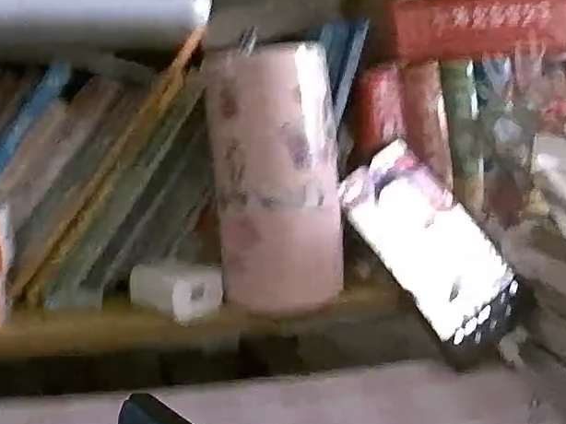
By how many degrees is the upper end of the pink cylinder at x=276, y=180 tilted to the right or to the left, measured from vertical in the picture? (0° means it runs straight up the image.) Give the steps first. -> Ends: upper x=263, y=46; lower x=280, y=314
Result: 4 deg to the left.
